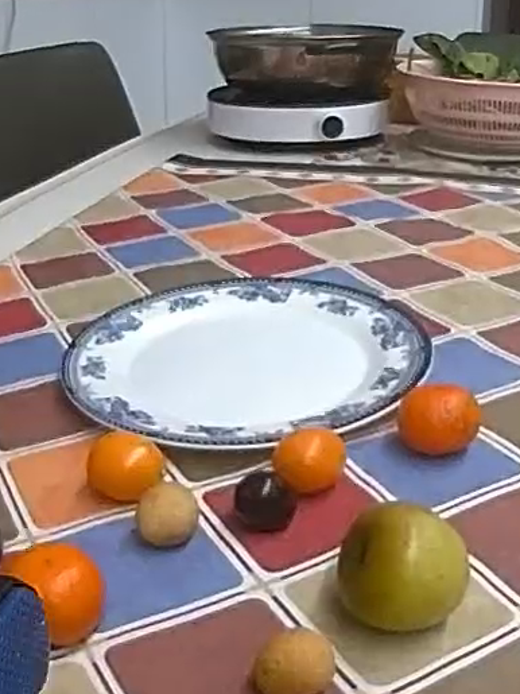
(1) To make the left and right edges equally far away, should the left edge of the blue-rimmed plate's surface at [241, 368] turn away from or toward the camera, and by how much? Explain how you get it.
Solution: Normal (right, down, forward): x=-0.03, y=-0.90, z=-0.44
Result: turn it toward the camera by 5 deg
